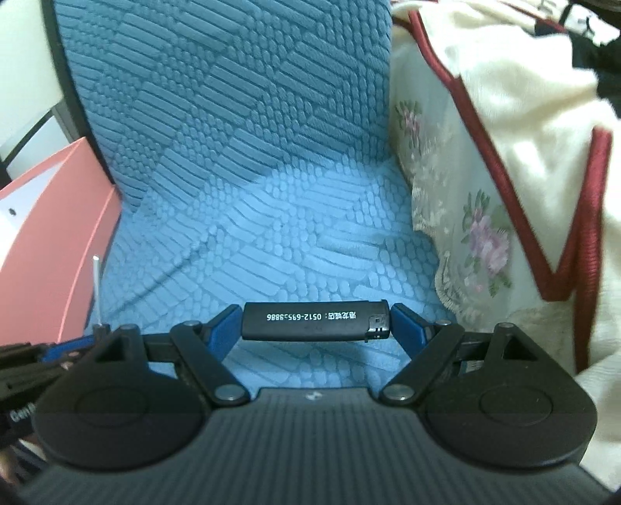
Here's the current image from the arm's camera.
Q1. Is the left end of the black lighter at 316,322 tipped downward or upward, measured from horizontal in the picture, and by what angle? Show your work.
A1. Ends: left 241,323; right 391,318
Result: Down by 2 degrees

